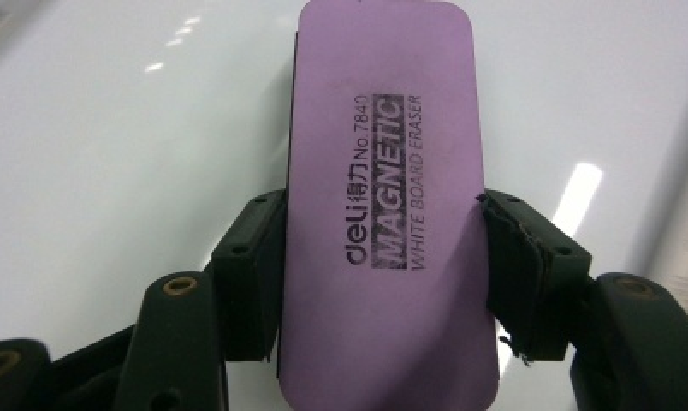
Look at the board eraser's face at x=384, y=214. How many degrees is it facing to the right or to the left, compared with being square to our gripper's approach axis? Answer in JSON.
{"direction": "right", "degrees": 3}
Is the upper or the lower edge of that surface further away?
Upper.
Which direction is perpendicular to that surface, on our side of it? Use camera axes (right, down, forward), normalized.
x=0.03, y=-0.21, z=-0.98
